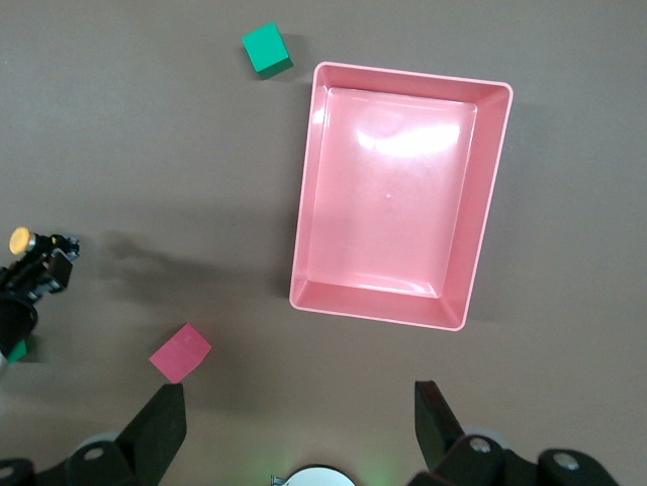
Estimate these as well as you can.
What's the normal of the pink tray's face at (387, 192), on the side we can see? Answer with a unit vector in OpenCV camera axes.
(-0.09, 0.21, -0.97)
